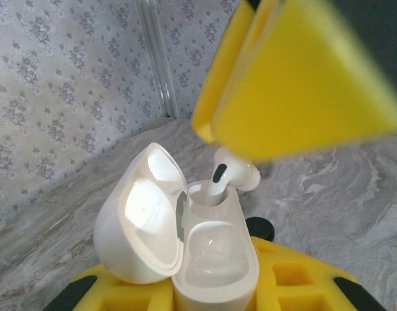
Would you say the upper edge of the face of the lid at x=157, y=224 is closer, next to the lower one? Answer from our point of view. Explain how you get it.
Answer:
Normal (right, down, forward): (0.69, -0.60, -0.40)
Result: Nope.
